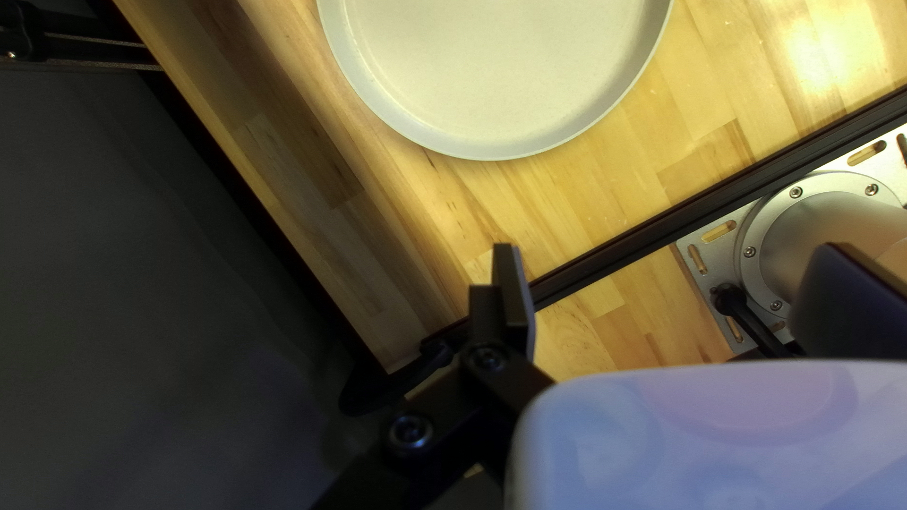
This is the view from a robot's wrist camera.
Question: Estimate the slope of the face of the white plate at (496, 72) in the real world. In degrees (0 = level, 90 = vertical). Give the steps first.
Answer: Normal (right, down, forward): x=-0.07, y=0.30, z=-0.95
Up: x=-0.07, y=0.32, z=-0.95
Result: 1°

